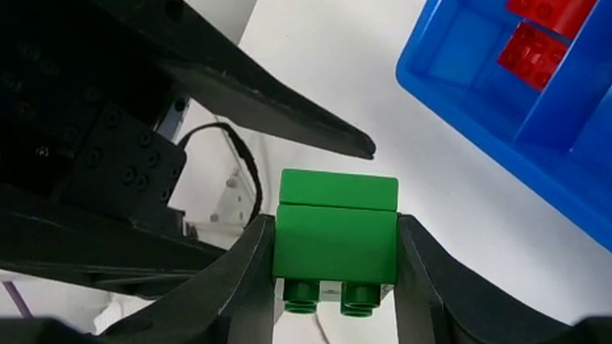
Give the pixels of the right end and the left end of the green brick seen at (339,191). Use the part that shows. (397,195) and (280,187)
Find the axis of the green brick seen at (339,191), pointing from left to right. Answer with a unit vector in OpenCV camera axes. [1.00, 0.07, -0.03]
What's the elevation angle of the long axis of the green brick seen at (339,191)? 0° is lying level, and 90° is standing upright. 54°
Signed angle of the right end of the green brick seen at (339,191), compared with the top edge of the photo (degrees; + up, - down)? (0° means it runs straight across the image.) -4
